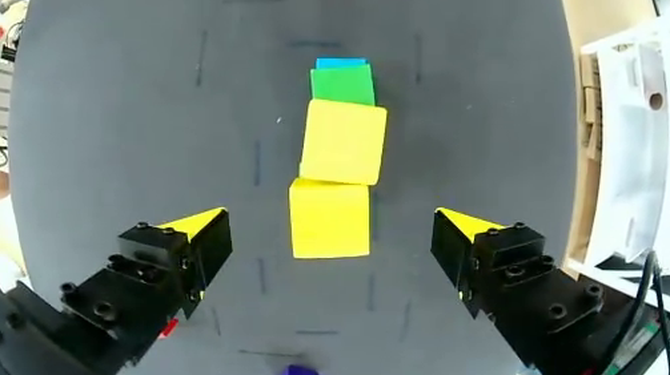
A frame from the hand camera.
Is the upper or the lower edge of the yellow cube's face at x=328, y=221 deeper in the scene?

lower

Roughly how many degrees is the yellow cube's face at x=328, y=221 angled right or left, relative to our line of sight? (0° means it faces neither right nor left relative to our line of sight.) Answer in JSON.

{"direction": "right", "degrees": 1}

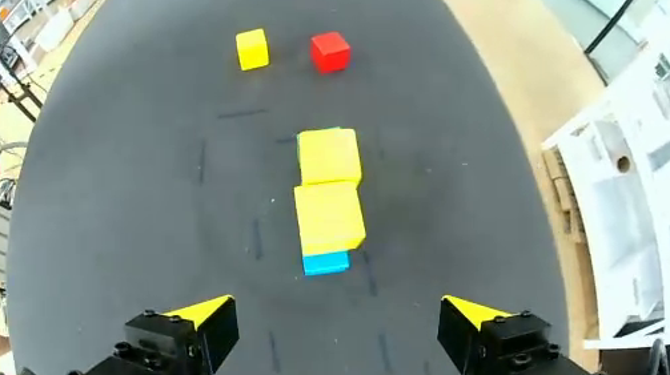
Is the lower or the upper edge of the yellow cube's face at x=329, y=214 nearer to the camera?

lower

